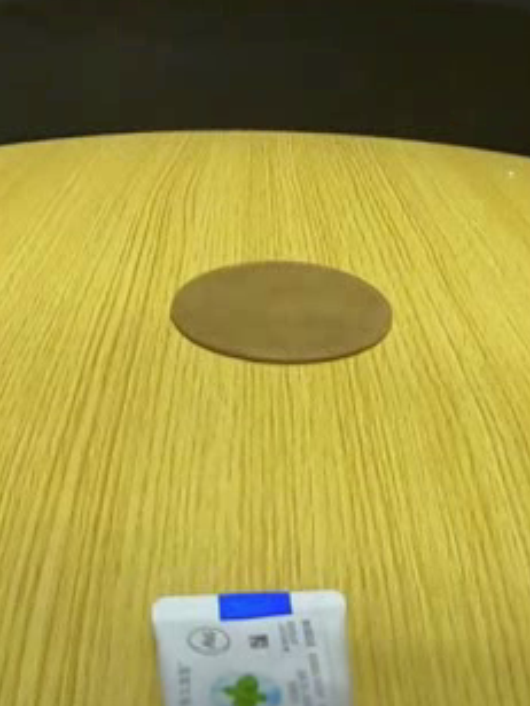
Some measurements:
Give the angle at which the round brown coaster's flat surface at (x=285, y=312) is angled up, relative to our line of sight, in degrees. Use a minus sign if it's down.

60

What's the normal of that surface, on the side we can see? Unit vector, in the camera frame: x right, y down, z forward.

x=0.04, y=-0.83, z=-0.56

